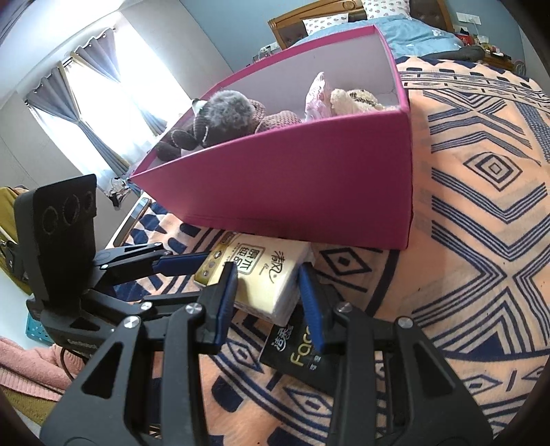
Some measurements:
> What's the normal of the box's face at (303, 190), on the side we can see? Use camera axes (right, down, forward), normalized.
x=-0.35, y=0.85, z=-0.40
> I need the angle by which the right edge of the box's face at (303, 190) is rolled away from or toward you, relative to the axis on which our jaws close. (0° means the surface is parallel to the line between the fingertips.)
22° toward
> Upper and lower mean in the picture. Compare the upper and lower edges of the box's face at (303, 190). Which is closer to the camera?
upper
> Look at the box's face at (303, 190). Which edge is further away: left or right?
left
